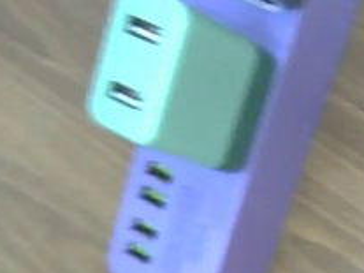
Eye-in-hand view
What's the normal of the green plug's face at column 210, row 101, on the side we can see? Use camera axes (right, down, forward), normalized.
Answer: x=0.68, y=0.32, z=-0.66
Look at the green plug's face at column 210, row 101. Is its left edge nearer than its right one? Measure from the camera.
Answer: Yes
